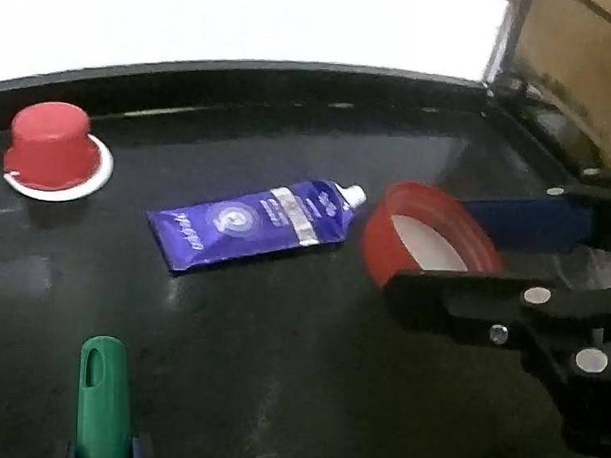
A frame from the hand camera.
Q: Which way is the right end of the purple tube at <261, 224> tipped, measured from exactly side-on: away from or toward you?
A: Away
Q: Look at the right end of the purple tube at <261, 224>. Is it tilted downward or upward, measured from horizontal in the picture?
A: Up
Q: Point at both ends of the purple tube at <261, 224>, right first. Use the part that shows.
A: <367, 201> and <156, 249>
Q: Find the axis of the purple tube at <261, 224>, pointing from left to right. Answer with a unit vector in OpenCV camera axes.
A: x=0.84, y=-0.21, z=0.51
